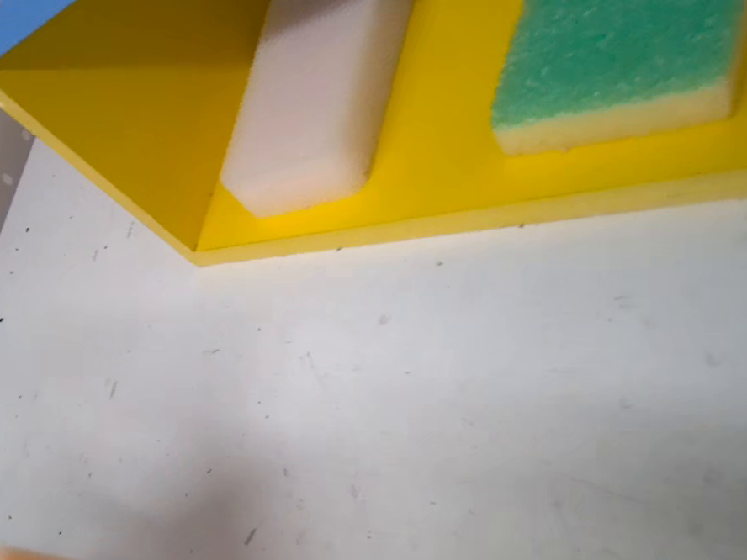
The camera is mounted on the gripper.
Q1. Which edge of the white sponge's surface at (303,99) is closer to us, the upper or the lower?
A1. lower

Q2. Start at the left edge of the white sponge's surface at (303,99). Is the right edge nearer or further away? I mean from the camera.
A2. nearer

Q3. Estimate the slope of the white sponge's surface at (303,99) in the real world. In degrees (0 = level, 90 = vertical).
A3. 2°

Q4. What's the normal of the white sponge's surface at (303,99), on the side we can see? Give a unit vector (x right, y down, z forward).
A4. [-0.49, -0.49, -0.72]

